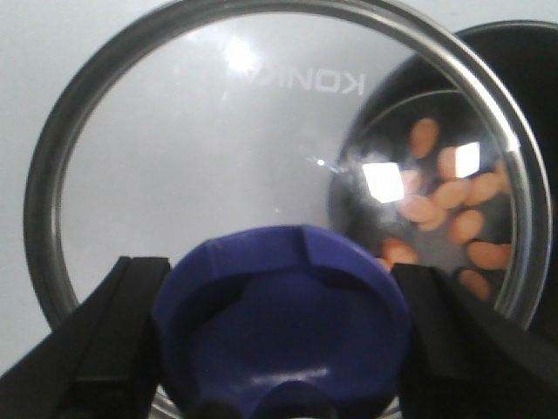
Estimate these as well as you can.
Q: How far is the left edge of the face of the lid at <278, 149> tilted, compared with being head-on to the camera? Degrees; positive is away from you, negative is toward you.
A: 2
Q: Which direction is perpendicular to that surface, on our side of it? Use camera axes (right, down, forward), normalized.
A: x=-0.04, y=0.01, z=-1.00
